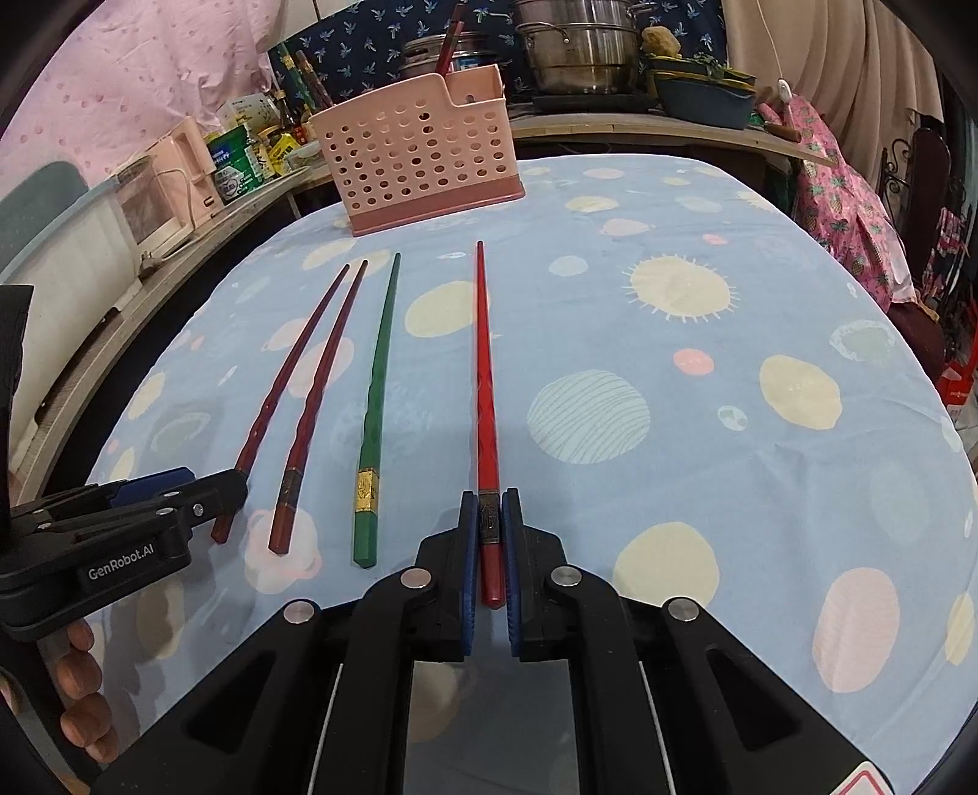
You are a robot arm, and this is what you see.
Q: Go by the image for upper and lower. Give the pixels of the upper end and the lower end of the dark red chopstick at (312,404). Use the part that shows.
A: (366,260) and (277,554)
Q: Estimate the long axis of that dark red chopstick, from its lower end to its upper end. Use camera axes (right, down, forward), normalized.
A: (-0.08, -0.72, 0.69)
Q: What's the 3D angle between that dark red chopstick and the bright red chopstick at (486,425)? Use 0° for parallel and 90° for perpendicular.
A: 2 degrees.
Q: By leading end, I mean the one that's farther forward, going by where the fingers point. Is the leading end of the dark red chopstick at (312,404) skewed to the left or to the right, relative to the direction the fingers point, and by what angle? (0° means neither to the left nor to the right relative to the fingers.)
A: 6 degrees to the left.
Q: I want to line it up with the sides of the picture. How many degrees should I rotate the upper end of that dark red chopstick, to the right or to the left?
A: Turn it 17 degrees to the left.
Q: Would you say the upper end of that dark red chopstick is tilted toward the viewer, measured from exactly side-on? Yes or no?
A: No.
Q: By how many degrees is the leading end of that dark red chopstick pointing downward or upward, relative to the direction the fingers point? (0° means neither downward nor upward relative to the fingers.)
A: 33 degrees upward.
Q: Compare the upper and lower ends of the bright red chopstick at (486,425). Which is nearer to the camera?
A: The lower end.
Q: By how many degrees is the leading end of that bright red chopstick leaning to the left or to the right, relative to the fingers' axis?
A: 3 degrees to the left.
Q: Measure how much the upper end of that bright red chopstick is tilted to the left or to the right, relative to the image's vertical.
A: 2 degrees to the left.
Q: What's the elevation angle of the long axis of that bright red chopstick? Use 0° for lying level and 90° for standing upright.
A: 1 degree.
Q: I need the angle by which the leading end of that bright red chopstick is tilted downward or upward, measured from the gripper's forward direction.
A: 33 degrees upward.
